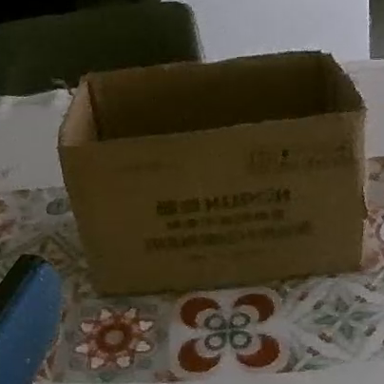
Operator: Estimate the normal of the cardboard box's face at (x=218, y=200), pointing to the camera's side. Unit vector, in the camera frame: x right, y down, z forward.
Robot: [0.00, 0.55, -0.84]
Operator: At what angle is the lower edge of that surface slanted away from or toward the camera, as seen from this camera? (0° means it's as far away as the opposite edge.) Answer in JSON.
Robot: {"direction": "away", "degrees": 34}
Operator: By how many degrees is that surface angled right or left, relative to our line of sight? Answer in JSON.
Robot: {"direction": "right", "degrees": 3}
